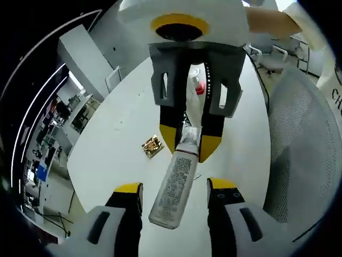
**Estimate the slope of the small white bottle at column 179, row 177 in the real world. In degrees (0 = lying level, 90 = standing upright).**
13 degrees

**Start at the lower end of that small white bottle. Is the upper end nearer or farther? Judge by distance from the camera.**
farther

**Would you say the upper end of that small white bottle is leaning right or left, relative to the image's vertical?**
right

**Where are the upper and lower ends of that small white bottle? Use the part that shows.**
column 194, row 126 and column 161, row 226

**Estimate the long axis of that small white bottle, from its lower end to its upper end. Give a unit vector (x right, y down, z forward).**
x=0.32, y=-0.67, z=0.67

